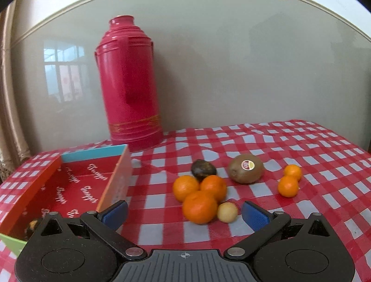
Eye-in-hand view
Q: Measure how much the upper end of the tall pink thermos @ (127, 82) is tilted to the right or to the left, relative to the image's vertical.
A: Left by 8°
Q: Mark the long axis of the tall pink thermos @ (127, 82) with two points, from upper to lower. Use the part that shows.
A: (121, 15) and (139, 150)
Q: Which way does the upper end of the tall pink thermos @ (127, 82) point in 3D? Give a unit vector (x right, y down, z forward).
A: [-0.08, -0.92, -0.38]
